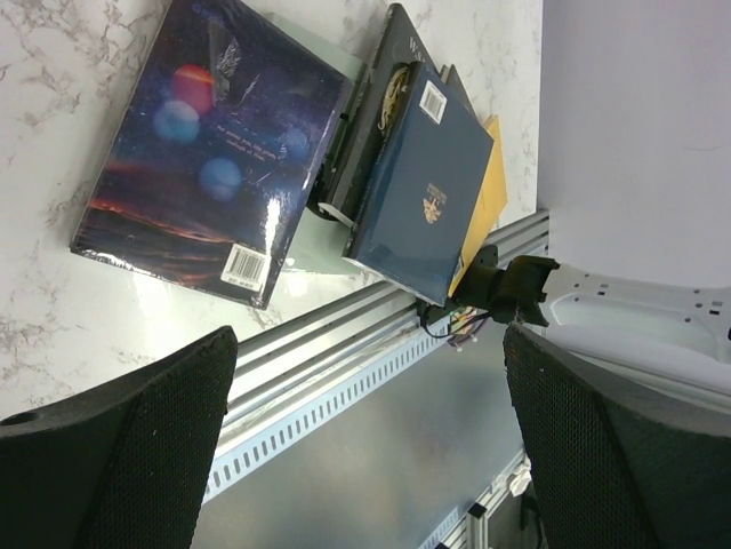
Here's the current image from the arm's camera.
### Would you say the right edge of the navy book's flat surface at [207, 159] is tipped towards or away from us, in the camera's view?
Away

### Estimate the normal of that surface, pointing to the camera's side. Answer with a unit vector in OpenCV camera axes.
x=0.56, y=0.16, z=-0.82

